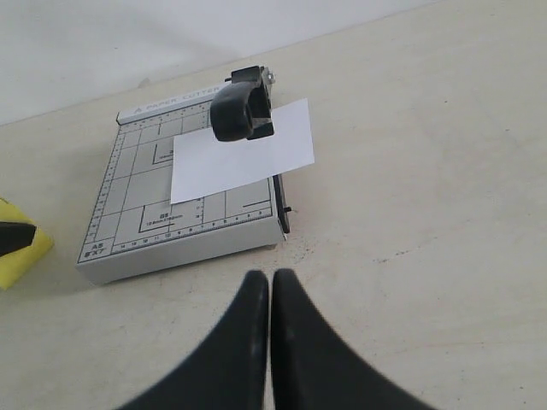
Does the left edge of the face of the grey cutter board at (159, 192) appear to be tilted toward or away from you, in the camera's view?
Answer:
Away.
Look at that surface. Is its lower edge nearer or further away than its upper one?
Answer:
Nearer.
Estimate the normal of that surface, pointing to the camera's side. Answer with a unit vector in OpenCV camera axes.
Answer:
[-0.26, -0.65, -0.71]
